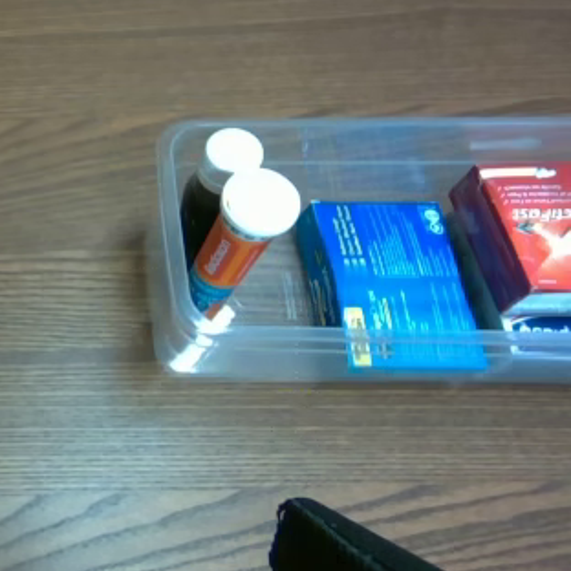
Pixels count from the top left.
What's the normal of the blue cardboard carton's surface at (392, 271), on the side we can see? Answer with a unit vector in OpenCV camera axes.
[0.38, -0.45, -0.81]
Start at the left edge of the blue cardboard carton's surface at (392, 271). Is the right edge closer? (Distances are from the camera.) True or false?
false
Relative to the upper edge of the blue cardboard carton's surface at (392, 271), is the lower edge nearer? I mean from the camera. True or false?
true
